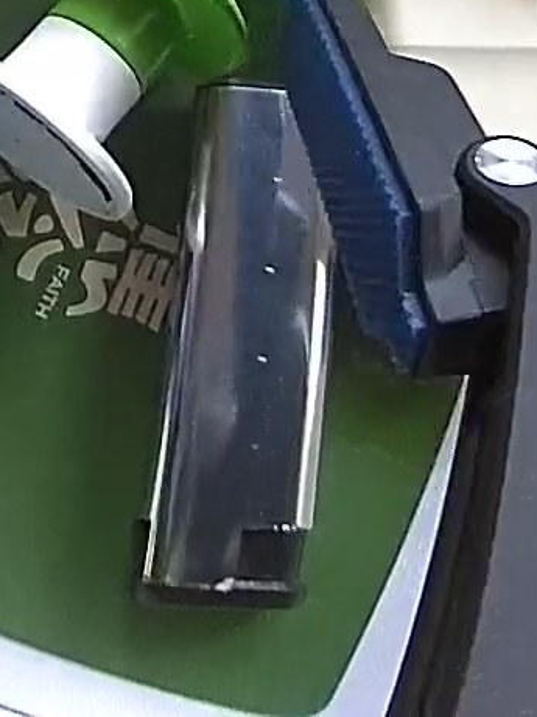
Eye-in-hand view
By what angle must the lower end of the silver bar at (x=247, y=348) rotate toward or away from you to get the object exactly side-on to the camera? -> Turn it away from me by 6°
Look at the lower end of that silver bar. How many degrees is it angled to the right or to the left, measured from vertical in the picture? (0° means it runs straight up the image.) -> Left by 2°
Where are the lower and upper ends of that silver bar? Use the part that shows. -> (x=233, y=606) and (x=251, y=84)
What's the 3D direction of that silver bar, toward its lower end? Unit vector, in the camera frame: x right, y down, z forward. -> x=0.00, y=1.00, z=-0.09
